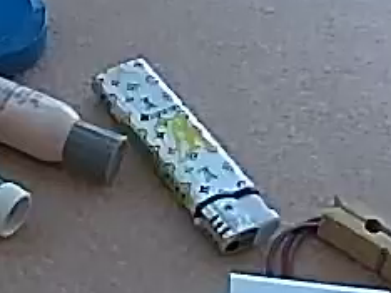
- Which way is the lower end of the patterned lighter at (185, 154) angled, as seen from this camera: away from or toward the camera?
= Toward
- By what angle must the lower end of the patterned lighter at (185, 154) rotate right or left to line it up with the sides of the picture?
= Turn it left by 39°
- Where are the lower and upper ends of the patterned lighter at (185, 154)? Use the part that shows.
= (258, 247) and (110, 63)
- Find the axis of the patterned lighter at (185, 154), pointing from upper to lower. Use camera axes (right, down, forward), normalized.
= (0.55, 0.66, -0.51)
